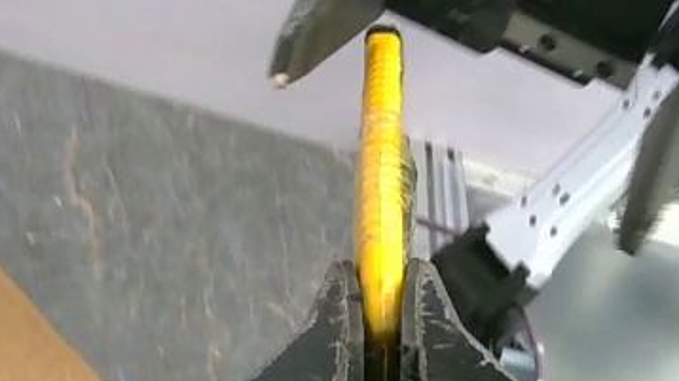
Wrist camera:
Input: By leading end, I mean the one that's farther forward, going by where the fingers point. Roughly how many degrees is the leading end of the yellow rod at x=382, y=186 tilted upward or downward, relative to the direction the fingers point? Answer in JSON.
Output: {"direction": "down", "degrees": 7}
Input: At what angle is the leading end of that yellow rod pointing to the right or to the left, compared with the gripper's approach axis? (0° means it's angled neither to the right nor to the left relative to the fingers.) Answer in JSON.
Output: {"direction": "none", "degrees": 0}
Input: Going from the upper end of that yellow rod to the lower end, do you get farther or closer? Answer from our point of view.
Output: Closer.
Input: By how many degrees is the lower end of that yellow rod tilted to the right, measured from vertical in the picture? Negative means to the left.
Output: -1
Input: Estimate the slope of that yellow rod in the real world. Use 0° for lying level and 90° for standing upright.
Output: 0 degrees.
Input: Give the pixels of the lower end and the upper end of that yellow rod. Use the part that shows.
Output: x=379, y=345 and x=386, y=27
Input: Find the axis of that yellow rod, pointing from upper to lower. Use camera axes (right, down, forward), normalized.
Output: (-0.06, 0.68, -0.73)
